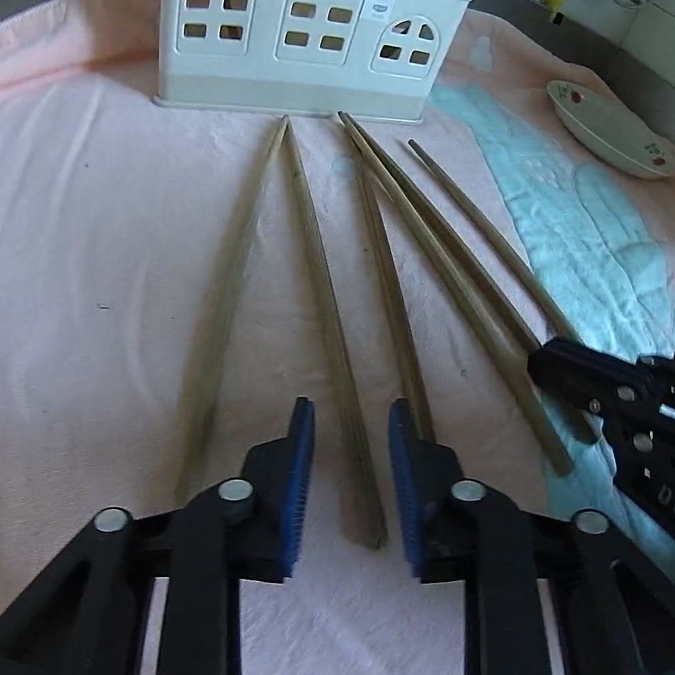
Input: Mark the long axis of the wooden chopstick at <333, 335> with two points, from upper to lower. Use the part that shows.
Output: <288, 122> and <382, 547>
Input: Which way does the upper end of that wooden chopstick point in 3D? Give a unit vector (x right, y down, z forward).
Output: (-0.20, -0.87, 0.46)
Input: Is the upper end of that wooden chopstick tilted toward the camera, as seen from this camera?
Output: No
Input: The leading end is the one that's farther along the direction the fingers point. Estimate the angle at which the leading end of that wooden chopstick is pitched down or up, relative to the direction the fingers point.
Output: Up by 43°
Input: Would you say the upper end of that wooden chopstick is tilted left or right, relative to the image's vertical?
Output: Left
